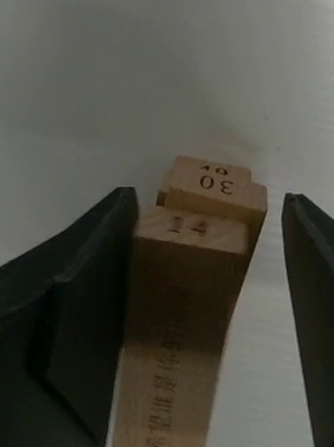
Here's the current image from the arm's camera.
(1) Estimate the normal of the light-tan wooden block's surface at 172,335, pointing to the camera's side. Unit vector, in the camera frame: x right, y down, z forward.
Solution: (-0.15, 0.48, -0.86)
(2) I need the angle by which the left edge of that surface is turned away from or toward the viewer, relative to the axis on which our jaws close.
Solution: 5° away from the viewer.
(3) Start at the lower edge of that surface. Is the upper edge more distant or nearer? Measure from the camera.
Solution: Nearer.
